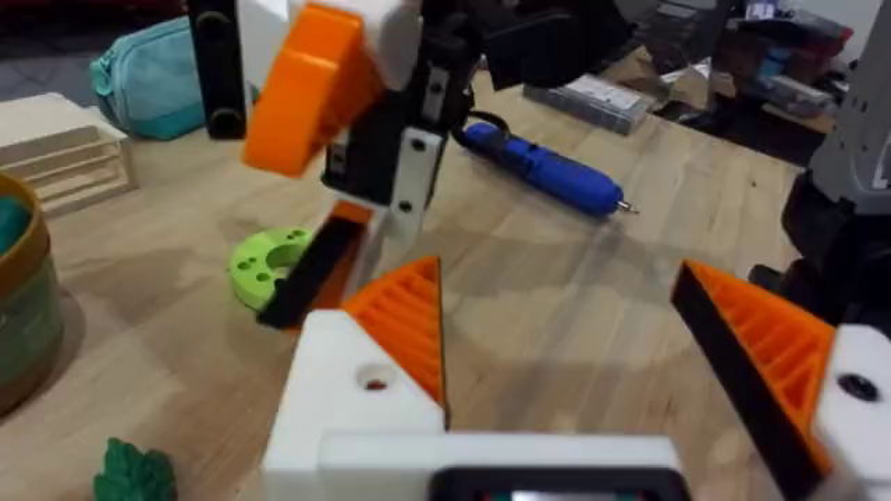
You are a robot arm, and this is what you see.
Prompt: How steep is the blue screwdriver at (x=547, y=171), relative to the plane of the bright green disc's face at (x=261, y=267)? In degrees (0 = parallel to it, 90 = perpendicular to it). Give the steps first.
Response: Ends: right (x=637, y=214); left (x=461, y=129)
Axis, left to right (right, down, forward): (0.75, 0.48, -0.47)
Other normal: (0.17, -0.78, -0.60)
Result: 2°

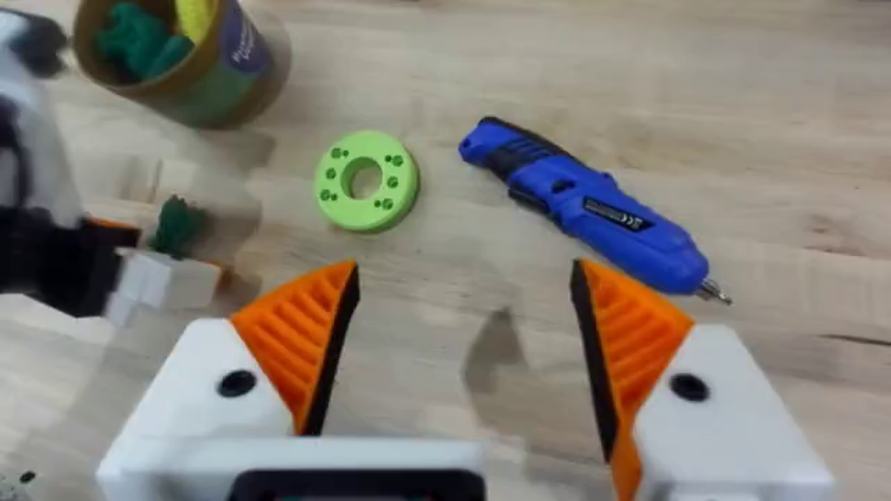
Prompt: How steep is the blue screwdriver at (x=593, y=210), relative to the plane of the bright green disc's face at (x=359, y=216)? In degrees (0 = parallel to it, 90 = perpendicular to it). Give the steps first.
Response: Ends: left (x=472, y=126); right (x=729, y=304)
Axis, right to left (right, down, forward): (-0.73, -0.60, 0.33)
Other normal: (-0.23, -0.19, -0.95)
Result: 2°

